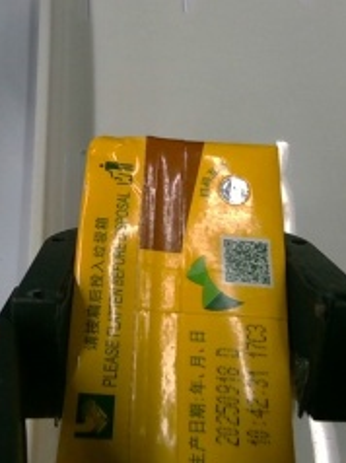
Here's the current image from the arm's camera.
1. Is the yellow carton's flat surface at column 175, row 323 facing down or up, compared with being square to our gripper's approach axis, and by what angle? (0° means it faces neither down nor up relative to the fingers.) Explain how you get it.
Normal (right, down, forward): x=0.10, y=-0.31, z=-0.95
Fingers: x=-0.10, y=-0.31, z=0.95
Result: Up by 36 deg
